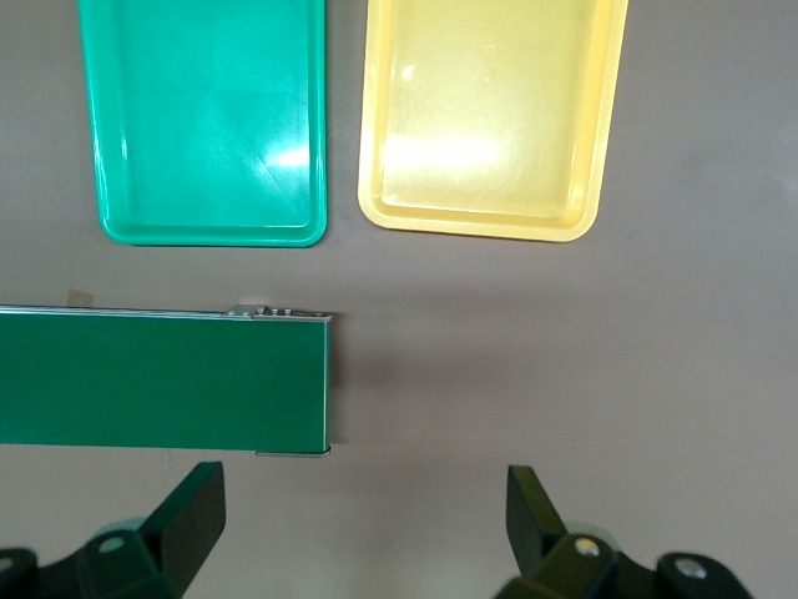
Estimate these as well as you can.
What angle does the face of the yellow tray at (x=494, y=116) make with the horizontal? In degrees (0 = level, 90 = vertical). 1 deg.
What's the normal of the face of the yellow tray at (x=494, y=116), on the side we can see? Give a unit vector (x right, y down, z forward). [0.00, 0.19, -0.98]
